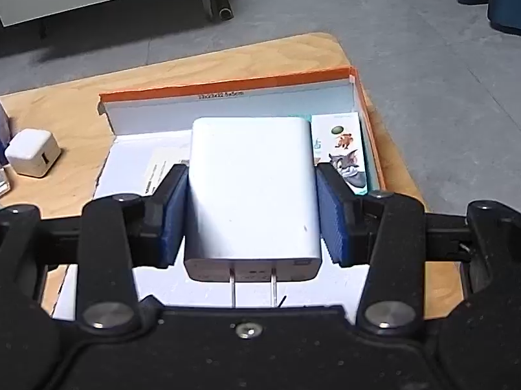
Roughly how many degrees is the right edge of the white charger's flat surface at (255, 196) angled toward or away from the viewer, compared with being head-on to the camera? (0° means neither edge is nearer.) 1° toward the viewer
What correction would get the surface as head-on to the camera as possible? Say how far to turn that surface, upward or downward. turn it 29° downward
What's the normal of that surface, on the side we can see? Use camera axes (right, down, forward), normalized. x=0.00, y=-0.49, z=-0.87
